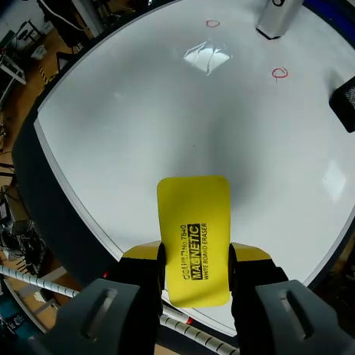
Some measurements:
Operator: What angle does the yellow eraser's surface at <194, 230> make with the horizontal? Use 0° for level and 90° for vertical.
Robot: 4 deg
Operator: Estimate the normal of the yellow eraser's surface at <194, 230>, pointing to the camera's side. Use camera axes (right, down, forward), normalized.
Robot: x=-0.13, y=-0.11, z=-0.98
